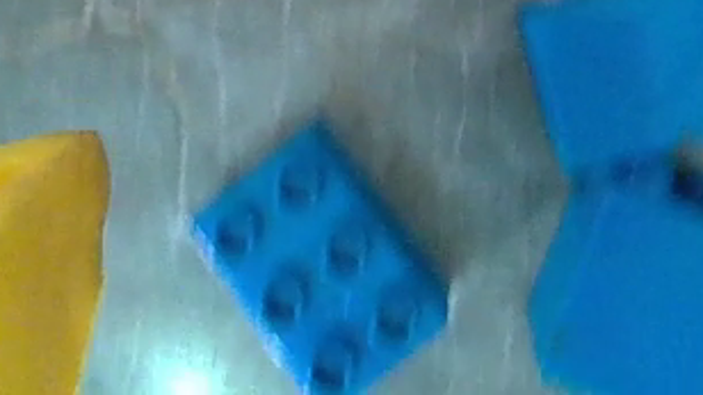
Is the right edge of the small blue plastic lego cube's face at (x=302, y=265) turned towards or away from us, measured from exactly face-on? Towards.
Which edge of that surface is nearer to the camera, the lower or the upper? The upper edge.
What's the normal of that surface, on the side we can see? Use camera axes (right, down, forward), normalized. (-0.10, 0.22, -0.97)
